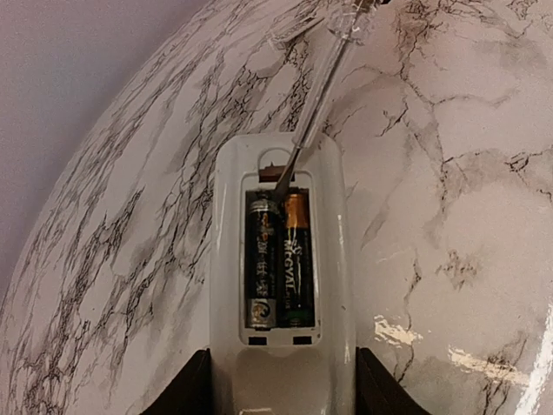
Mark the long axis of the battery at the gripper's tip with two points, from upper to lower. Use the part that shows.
(x=298, y=191) and (x=297, y=326)

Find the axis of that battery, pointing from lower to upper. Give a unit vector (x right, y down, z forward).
[0.02, -0.96, 0.29]

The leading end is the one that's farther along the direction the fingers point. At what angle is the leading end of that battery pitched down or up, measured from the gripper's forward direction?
up by 50 degrees

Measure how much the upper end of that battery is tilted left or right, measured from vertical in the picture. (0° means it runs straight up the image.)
0 degrees

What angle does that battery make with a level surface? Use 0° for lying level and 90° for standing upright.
13 degrees

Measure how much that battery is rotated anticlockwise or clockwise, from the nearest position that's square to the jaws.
clockwise by 2 degrees

